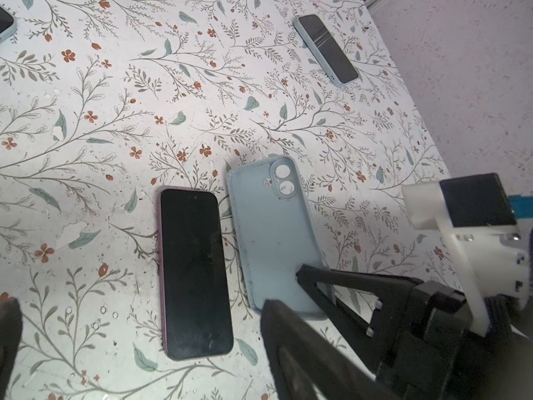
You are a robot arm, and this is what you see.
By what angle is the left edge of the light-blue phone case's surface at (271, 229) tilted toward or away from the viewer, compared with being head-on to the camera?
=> Away by 3°
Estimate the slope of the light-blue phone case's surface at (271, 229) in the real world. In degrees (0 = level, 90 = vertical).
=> 48°
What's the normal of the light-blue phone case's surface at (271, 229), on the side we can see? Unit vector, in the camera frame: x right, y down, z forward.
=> x=-0.07, y=-0.11, z=-0.99
